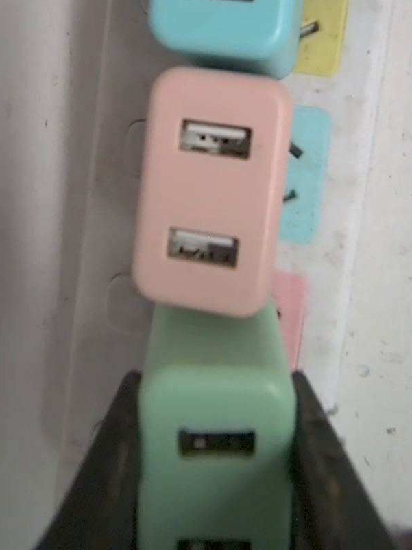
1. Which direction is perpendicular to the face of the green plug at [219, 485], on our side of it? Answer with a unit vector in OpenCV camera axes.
x=-0.03, y=0.37, z=-0.93
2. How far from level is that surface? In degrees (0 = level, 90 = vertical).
10 degrees
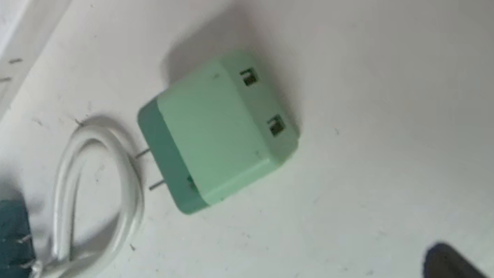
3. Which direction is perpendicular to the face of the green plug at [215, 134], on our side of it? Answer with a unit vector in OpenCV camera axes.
x=-0.37, y=0.26, z=-0.89
